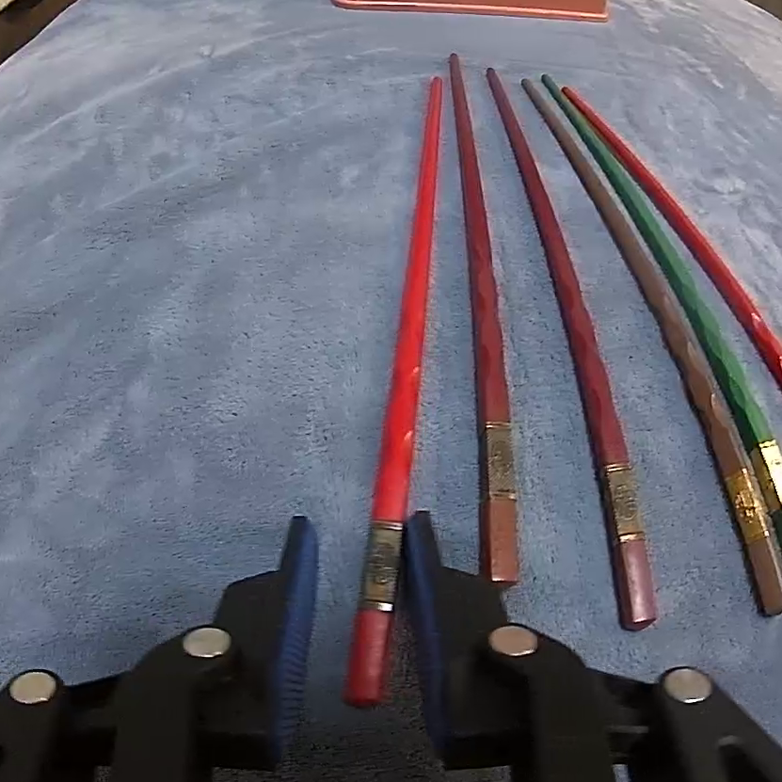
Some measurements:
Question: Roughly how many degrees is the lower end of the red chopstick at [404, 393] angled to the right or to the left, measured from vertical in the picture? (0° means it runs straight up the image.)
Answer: Left by 7°

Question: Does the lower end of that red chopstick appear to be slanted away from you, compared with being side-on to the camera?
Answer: No

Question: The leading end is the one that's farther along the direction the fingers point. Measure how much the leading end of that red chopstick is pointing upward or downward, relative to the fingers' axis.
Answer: Up by 42°

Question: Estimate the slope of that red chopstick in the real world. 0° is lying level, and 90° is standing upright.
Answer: 0°

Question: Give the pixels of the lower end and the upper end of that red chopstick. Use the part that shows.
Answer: [361, 707] and [437, 77]

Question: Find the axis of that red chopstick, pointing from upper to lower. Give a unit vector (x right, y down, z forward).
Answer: [-0.11, 0.84, -0.53]

